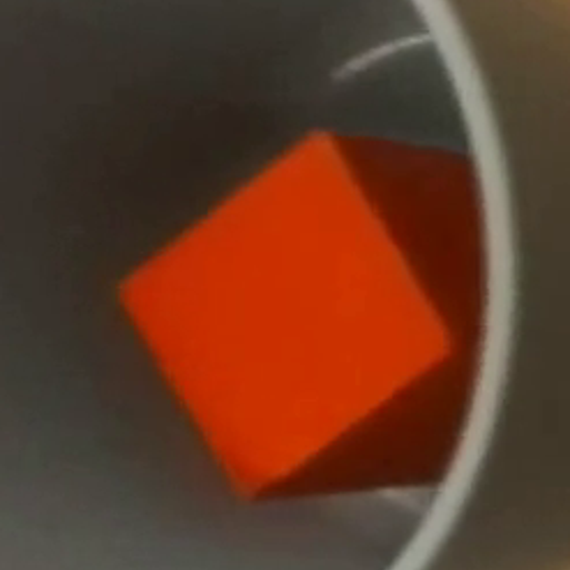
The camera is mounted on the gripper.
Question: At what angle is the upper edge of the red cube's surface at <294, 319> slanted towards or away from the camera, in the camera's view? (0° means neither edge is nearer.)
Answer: 1 degree away

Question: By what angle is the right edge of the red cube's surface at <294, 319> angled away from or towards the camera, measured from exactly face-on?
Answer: 39 degrees towards

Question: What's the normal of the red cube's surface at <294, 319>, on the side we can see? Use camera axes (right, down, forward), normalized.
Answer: x=-0.64, y=-0.02, z=-0.77

